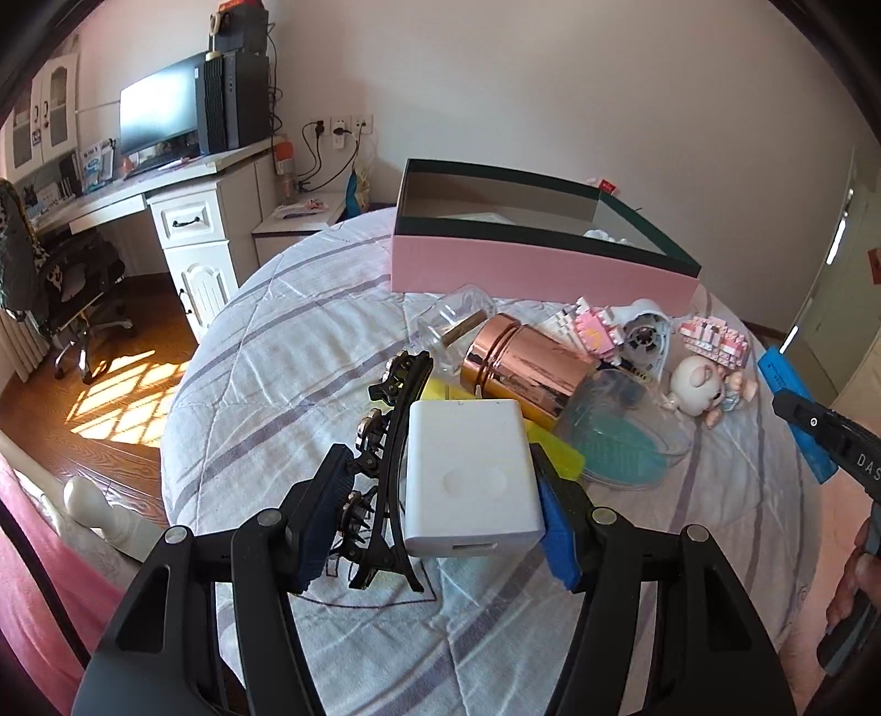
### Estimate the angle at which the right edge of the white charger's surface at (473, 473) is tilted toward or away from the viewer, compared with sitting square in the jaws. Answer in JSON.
{"direction": "toward", "degrees": 1}

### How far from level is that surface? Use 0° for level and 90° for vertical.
5 deg

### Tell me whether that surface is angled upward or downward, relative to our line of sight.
up

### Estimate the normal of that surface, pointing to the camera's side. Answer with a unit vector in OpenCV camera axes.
[0.00, -0.72, -0.69]

